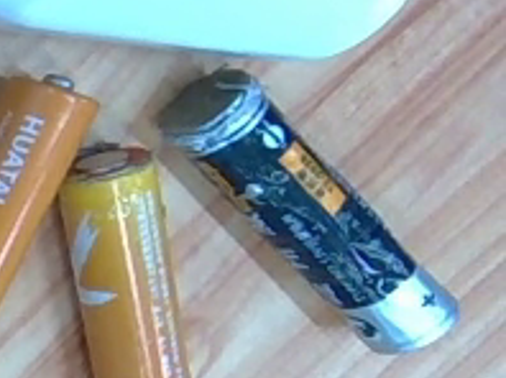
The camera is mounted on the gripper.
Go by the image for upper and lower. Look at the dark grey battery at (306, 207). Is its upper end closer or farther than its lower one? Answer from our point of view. closer
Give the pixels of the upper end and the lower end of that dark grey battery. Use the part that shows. (192, 81) and (430, 343)
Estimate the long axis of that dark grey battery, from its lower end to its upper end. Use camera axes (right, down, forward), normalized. x=-0.51, y=-0.67, z=-0.54
